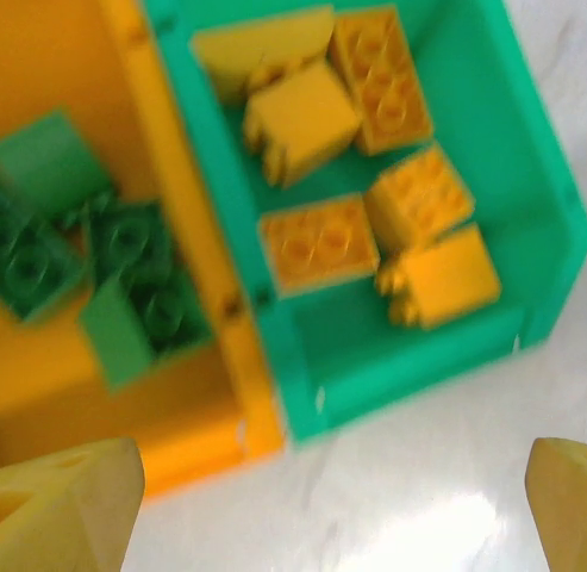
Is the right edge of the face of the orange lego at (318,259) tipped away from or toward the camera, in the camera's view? Away from the camera.
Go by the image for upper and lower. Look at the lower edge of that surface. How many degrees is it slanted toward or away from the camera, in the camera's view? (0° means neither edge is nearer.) 10° toward the camera.
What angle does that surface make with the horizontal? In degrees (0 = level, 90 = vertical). 3°.
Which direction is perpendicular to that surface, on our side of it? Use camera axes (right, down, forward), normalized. (0.15, -0.11, -0.98)
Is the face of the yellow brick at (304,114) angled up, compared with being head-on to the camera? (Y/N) Y
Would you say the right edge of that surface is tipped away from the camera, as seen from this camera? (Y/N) Y
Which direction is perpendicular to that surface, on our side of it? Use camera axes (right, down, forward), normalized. (0.12, -0.10, -0.99)
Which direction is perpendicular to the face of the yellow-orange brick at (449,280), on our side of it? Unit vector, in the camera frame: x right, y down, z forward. (0.13, -0.08, -0.99)
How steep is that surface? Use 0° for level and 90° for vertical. 1°.
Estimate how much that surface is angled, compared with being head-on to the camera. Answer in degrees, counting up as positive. 6
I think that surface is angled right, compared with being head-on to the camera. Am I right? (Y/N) Y
